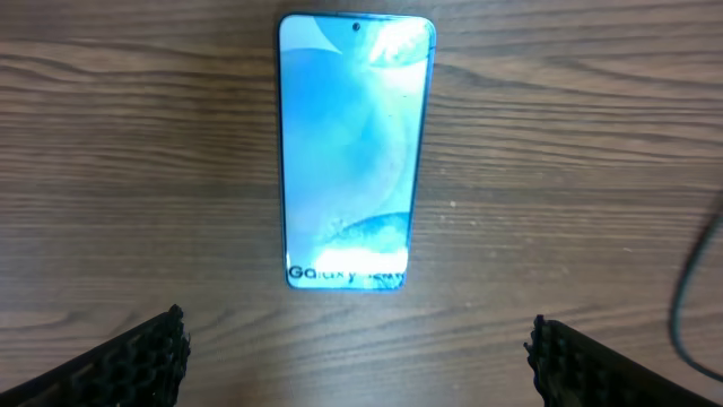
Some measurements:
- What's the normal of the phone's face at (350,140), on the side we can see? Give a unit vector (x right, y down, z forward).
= x=0.05, y=0.42, z=-0.91
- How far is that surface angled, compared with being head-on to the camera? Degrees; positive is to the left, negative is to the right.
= -1
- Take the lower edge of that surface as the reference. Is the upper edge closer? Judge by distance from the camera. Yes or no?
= yes
